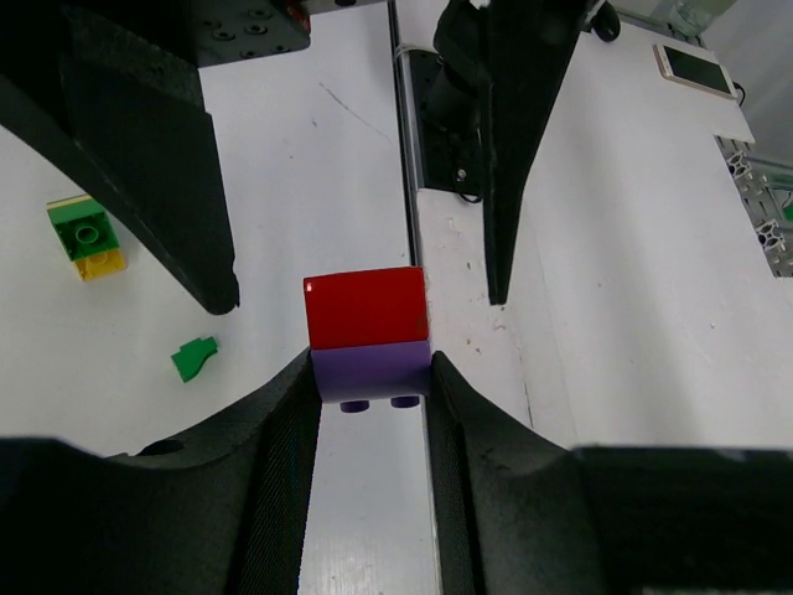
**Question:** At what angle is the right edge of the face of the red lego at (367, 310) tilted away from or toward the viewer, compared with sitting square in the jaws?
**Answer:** away by 1 degree

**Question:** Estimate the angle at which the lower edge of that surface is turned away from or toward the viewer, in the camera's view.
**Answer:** away by 5 degrees

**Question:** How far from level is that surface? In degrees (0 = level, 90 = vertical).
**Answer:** 33 degrees

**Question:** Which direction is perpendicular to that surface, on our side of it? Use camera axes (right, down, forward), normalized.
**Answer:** (0.01, 0.06, -1.00)

